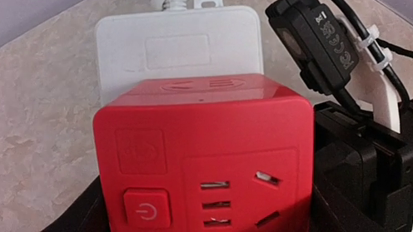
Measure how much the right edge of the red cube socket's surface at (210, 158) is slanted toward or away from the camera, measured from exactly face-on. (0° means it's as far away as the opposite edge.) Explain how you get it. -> Normal (right, down, forward): x=0.04, y=0.19, z=-0.98
Result: 3 degrees away
